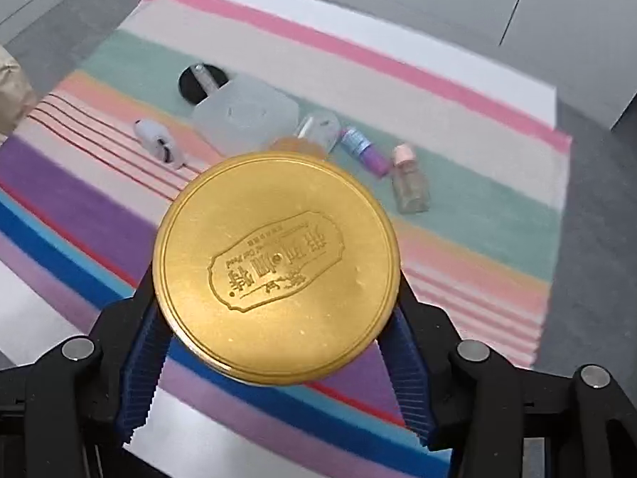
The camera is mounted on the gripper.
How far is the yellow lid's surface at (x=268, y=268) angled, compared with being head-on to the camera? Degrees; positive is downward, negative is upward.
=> -16
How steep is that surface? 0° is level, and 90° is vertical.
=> 5°
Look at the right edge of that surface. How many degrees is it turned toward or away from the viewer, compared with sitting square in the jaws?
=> toward the viewer by 2°
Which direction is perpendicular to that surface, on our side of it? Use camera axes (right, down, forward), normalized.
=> [0.07, -0.34, -0.94]
